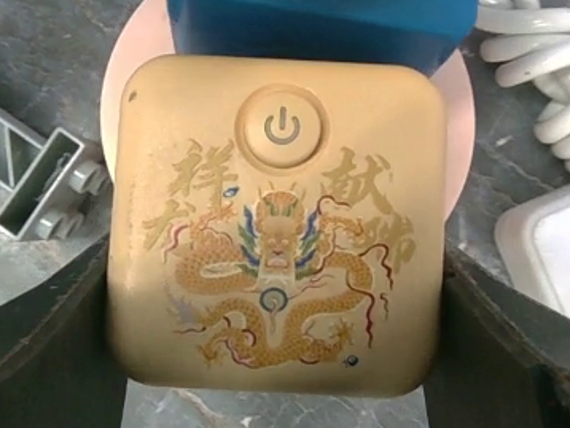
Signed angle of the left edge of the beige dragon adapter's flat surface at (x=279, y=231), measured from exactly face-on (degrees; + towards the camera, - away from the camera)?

-1

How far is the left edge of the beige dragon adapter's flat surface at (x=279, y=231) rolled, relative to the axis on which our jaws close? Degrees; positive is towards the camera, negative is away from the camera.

-1

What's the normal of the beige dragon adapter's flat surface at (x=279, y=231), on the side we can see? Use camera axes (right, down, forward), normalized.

(-0.01, -0.01, -1.00)

